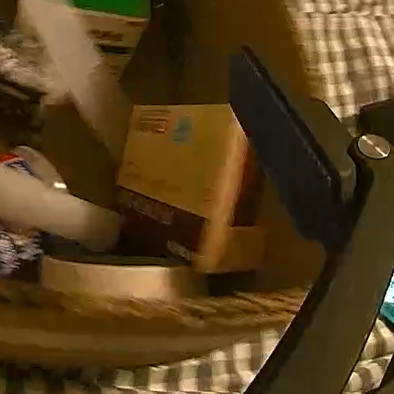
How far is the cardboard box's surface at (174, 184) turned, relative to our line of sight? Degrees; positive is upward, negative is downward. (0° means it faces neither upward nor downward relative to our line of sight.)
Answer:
5
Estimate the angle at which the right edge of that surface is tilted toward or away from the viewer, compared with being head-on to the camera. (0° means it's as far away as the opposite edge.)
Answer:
Toward the viewer by 54 degrees
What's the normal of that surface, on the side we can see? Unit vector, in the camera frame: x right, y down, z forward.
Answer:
[-0.78, -0.03, -0.62]
